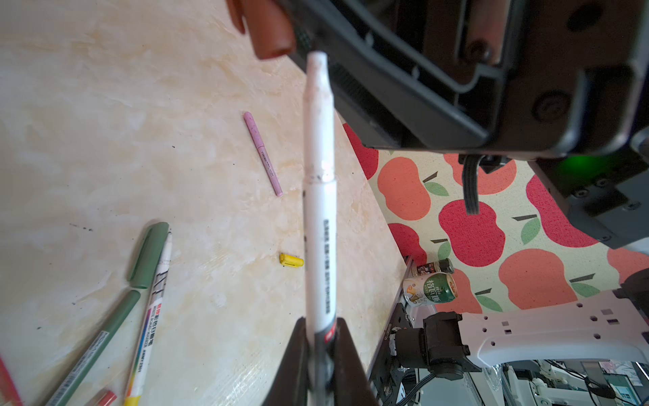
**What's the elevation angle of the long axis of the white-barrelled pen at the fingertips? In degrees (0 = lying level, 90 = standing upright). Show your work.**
Ends: lower column 321, row 405; upper column 317, row 50
Axis, upper to lower (right, down, forward): x=0.01, y=0.97, z=0.25
Up: x=0.75, y=-0.35, z=-0.56
Result: 28 degrees

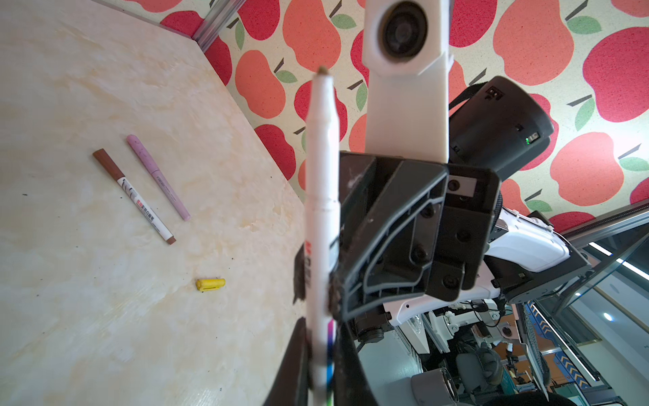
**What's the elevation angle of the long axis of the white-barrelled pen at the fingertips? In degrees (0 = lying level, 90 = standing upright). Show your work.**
Ends: lower column 318, row 405; upper column 321, row 67
Axis, upper to lower (right, down, forward): x=-0.01, y=0.93, z=0.36
Up: x=0.80, y=-0.48, z=-0.36
Result: 36 degrees

